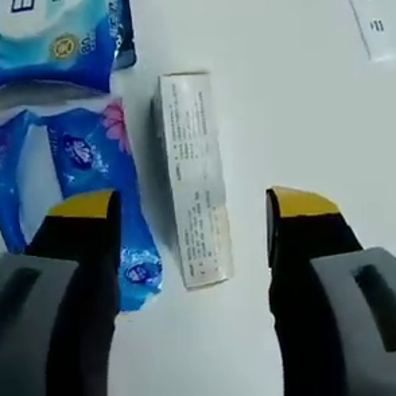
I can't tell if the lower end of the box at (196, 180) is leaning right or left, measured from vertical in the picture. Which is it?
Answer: right
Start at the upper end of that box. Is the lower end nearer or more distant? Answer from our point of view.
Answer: more distant
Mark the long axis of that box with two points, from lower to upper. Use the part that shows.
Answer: (214, 285) and (179, 73)
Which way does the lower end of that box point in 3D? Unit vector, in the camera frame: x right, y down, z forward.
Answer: x=0.15, y=0.97, z=0.21
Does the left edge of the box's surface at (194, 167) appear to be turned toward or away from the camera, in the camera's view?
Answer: toward the camera
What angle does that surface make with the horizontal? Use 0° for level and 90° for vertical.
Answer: 2 degrees
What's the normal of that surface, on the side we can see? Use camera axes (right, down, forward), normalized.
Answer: x=0.27, y=0.16, z=-0.95
